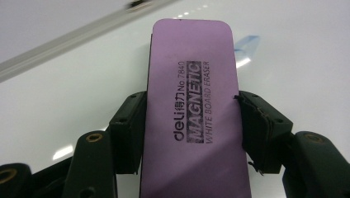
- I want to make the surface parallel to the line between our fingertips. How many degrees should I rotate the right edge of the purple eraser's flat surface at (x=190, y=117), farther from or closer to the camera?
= Turn it 2° closer to the camera
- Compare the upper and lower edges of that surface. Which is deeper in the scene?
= Upper
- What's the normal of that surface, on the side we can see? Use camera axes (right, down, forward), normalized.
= [0.03, -0.34, -0.94]
